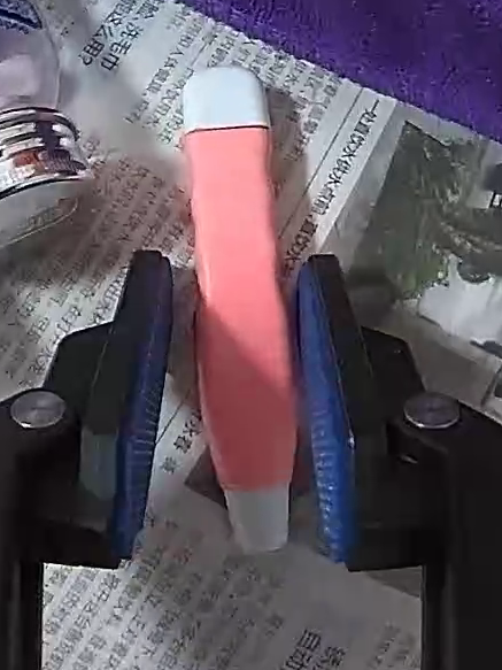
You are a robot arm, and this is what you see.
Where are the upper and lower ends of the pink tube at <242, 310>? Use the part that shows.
<226, 67> and <258, 551>
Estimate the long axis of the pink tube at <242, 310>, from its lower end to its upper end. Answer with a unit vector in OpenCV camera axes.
(-0.07, -0.99, 0.11)
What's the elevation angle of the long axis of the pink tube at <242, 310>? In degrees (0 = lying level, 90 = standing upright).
2°
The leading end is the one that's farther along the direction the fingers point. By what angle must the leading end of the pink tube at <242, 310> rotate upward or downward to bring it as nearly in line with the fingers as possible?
turn it 50° down
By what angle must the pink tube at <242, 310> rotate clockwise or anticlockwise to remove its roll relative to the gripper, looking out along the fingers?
turn it 5° clockwise
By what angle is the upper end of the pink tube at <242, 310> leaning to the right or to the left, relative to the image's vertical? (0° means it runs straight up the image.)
4° left
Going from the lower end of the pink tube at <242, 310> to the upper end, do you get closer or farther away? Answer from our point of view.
farther away
